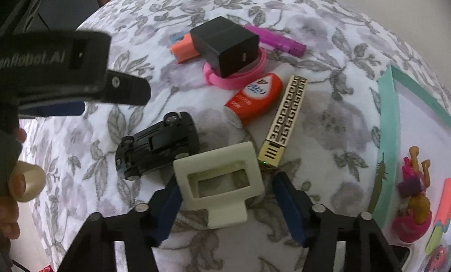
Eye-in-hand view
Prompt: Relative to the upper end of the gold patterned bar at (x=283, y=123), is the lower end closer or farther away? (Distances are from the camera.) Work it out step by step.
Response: Ends: lower (x=264, y=169); upper (x=299, y=76)
Axis, upper to lower (right, down, forward): [-0.45, 0.85, -0.27]
Result: Closer.

